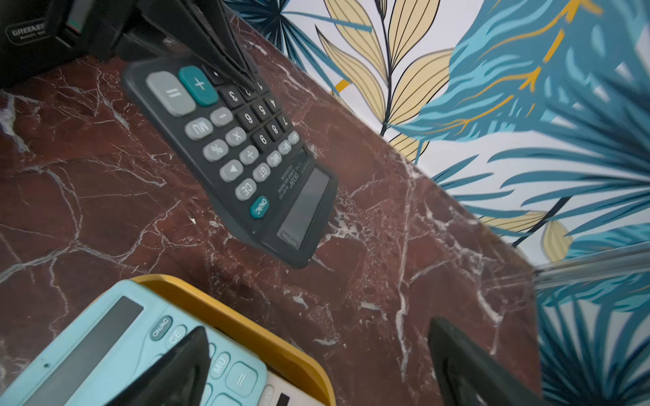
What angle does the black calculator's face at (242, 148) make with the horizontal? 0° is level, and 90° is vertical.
31°.

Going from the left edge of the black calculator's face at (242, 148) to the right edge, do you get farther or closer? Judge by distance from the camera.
Farther.

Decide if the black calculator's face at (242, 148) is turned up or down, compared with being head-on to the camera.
Up.

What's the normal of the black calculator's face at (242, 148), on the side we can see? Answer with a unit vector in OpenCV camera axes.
x=0.81, y=-0.28, z=-0.52

